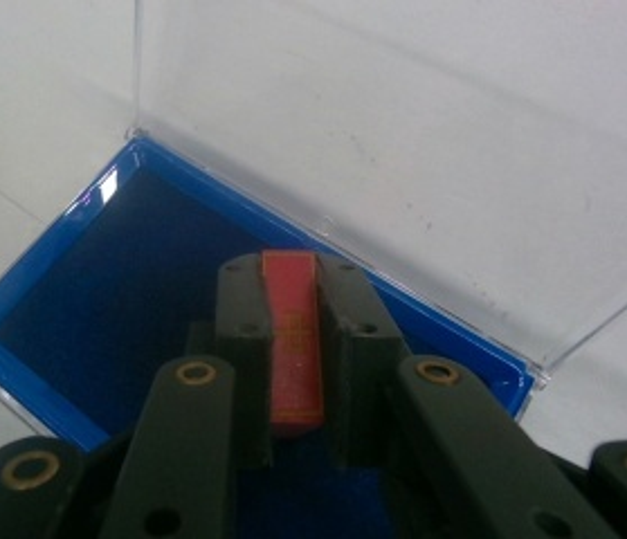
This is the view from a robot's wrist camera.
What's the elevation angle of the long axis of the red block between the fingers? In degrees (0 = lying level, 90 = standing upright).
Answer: 6 degrees.
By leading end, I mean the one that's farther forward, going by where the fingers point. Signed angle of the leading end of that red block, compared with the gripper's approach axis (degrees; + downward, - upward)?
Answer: -44
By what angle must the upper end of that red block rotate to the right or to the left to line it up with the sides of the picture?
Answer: Turn it 4 degrees to the right.
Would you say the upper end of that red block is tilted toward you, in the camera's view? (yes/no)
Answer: No.
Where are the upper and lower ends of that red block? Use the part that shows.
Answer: (290, 251) and (302, 436)
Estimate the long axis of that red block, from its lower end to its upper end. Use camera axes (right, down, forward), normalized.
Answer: x=-0.08, y=-0.88, z=0.47
